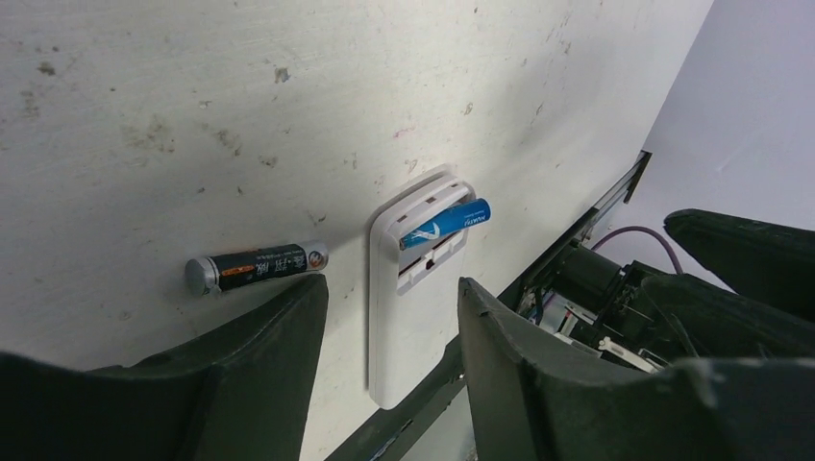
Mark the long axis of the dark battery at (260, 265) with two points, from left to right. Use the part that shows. (185, 281) and (327, 251)
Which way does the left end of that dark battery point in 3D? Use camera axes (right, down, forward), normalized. [-0.57, 0.11, -0.82]
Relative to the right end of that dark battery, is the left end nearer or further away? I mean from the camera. nearer
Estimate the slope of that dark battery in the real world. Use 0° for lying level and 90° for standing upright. 1°
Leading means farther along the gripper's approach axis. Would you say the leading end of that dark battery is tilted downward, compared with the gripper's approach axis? yes
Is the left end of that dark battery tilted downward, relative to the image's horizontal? yes
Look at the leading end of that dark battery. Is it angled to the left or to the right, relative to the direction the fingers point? to the right
